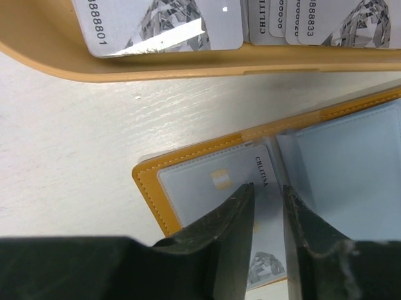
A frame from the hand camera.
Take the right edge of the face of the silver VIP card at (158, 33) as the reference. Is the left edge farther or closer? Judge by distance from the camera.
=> farther
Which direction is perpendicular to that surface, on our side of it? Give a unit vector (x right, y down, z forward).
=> x=-0.14, y=0.38, z=-0.92
